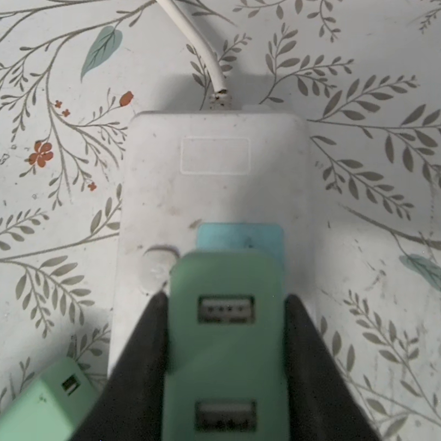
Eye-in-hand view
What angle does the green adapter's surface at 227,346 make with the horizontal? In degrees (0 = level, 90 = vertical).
5 deg.
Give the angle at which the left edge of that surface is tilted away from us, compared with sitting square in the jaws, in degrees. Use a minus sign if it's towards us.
2
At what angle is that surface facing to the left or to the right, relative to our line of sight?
To the left by 1 deg.
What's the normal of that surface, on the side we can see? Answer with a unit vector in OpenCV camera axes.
(-0.04, -0.05, -1.00)
